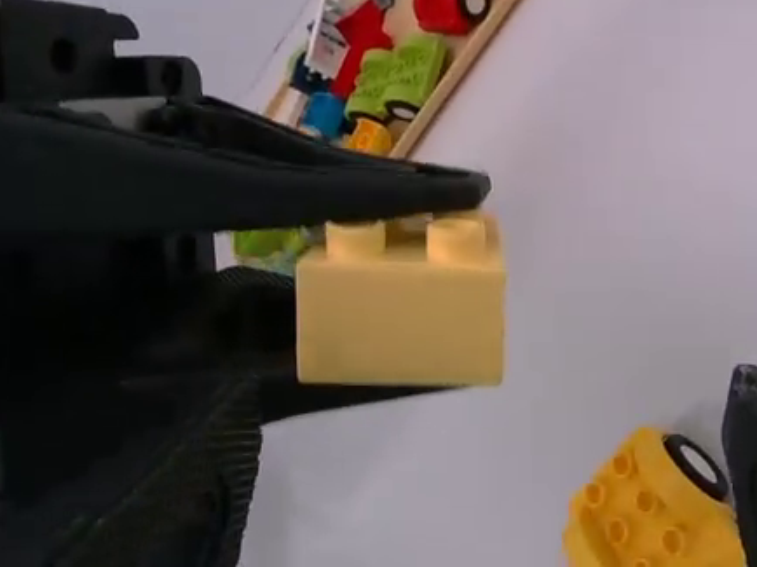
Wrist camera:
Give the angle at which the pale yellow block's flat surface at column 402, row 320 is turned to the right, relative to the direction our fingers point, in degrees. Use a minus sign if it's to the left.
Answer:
1
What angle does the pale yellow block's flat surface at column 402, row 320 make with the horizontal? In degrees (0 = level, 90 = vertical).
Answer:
57 degrees
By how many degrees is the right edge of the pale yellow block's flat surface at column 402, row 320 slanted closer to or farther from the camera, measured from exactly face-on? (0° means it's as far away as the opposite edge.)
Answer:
closer by 6 degrees
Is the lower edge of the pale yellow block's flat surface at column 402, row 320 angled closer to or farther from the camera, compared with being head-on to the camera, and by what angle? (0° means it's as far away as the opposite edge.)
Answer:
farther by 20 degrees
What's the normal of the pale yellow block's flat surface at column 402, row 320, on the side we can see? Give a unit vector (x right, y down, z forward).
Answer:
x=-0.14, y=0.29, z=-0.95
